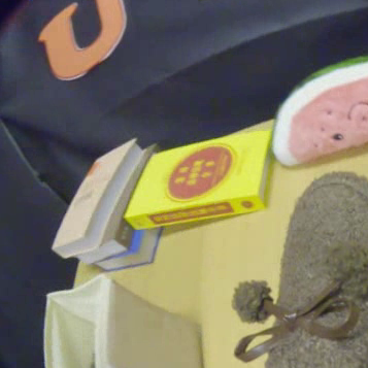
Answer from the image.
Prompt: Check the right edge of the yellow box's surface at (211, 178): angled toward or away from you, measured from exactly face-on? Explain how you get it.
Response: Normal (right, down, forward): [-0.47, -0.66, -0.59]
Result: Toward.

